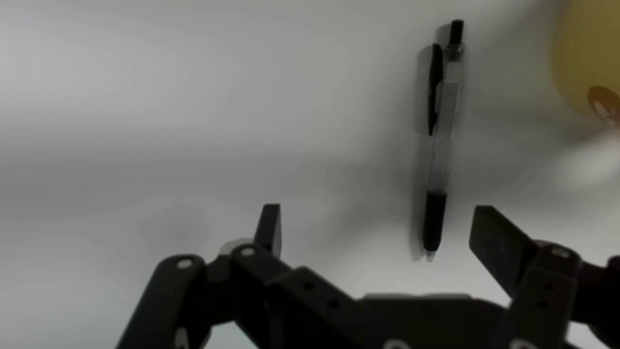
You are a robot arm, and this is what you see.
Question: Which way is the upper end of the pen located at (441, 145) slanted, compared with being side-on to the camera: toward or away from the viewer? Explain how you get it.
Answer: Ends: upper (451, 20); lower (431, 261)
Axis, lower to upper (right, down, forward): (-0.08, -0.90, -0.44)
Result: Toward the viewer.

